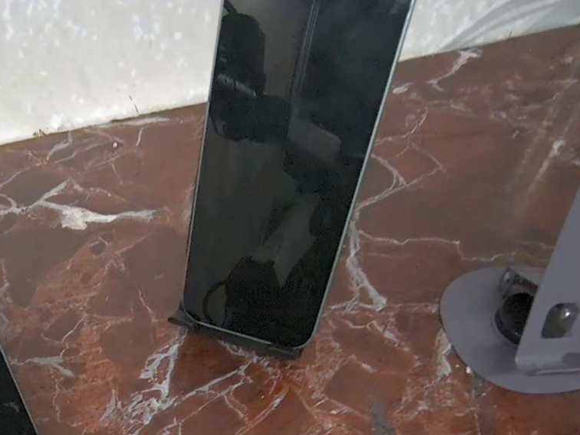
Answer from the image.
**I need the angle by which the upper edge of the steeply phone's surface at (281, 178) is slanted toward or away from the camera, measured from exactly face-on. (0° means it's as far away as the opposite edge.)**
7 deg toward

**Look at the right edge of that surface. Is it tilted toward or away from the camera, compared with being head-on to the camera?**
toward

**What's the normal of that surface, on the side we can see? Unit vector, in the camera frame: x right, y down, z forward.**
[-0.15, 0.17, -0.97]

